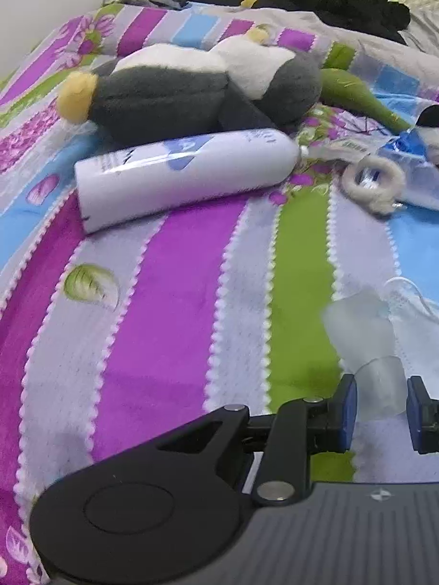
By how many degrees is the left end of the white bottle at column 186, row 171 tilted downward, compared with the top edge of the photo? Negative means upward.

13

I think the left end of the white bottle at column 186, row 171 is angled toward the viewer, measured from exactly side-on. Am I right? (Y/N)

Y

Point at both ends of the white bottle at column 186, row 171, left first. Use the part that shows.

column 78, row 203 and column 299, row 151

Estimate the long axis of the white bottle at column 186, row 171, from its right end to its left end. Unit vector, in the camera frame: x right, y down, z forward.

x=-0.88, y=0.35, z=-0.32

